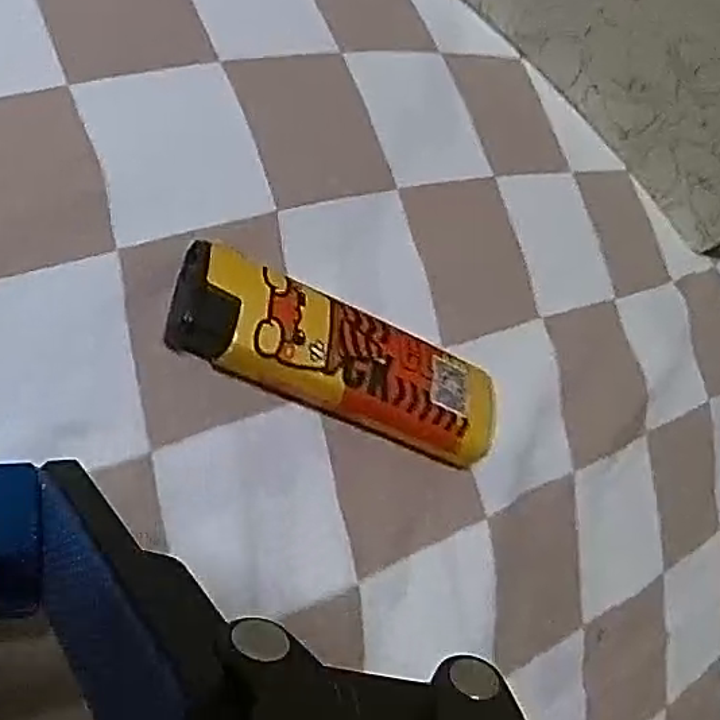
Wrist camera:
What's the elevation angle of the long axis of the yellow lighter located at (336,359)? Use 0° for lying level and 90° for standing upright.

2°

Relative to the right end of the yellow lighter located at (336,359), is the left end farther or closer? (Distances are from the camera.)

closer

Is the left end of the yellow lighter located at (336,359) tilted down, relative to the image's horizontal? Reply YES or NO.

NO

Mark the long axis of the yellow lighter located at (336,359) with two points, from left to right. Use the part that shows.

(174,286) and (494,436)

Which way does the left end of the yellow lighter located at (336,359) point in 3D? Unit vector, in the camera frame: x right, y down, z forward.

[-0.80, -0.35, -0.48]

